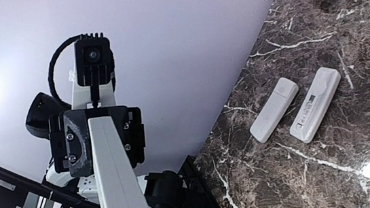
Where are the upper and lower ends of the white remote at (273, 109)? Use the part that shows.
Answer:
(291, 80) and (254, 138)
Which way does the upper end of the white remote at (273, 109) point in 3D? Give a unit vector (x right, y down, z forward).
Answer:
[0.48, -0.85, -0.20]
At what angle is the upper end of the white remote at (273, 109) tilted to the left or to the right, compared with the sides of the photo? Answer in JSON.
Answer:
{"direction": "right", "degrees": 32}
